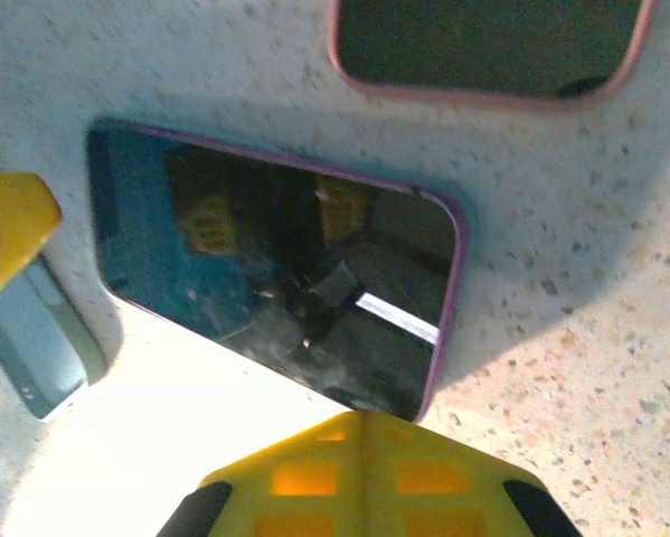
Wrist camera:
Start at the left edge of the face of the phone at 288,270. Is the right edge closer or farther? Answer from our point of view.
closer
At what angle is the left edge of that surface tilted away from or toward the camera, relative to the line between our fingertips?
25 deg away
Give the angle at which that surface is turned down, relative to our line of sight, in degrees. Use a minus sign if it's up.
19
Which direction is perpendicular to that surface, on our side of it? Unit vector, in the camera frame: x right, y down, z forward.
x=-0.47, y=0.27, z=-0.84
